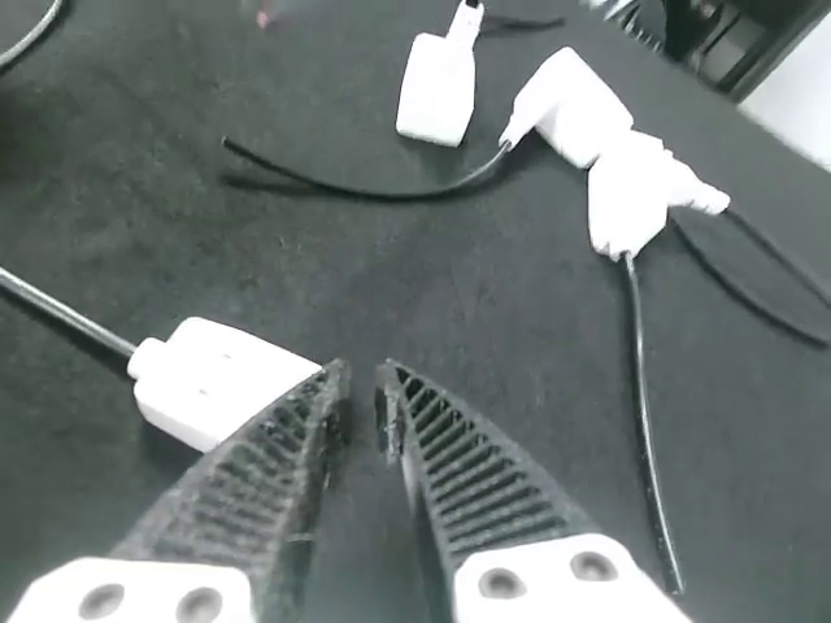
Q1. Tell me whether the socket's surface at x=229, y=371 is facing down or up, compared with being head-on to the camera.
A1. up

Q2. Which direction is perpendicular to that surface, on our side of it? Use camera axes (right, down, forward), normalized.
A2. (0.26, -0.60, -0.75)

